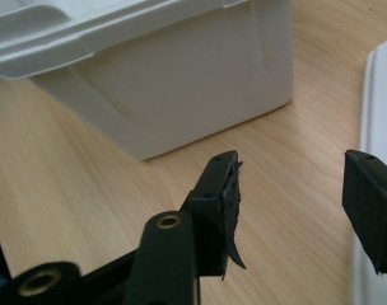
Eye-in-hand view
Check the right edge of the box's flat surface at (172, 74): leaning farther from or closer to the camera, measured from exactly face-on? farther from the camera
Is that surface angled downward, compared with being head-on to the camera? yes
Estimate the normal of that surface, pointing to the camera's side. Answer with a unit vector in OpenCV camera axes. (0.25, 0.81, -0.53)
